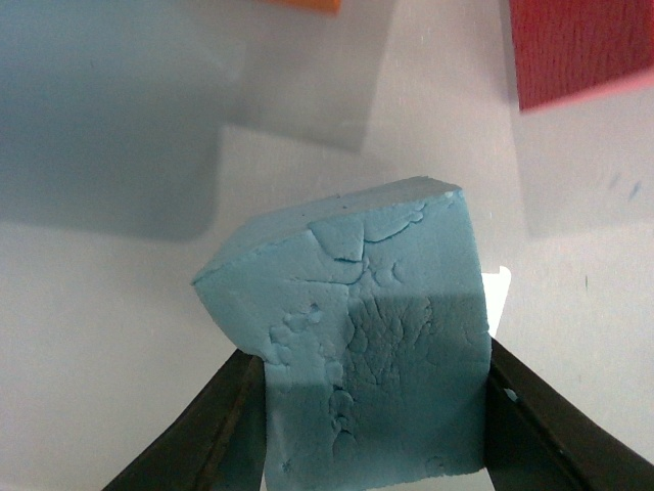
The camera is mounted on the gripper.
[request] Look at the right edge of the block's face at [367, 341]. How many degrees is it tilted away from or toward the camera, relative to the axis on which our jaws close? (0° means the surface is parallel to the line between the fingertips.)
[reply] Toward by 2 degrees
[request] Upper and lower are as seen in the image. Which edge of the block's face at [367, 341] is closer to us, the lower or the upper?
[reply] Upper
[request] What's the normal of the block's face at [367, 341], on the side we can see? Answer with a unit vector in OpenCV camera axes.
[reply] (-0.02, 0.15, -0.99)
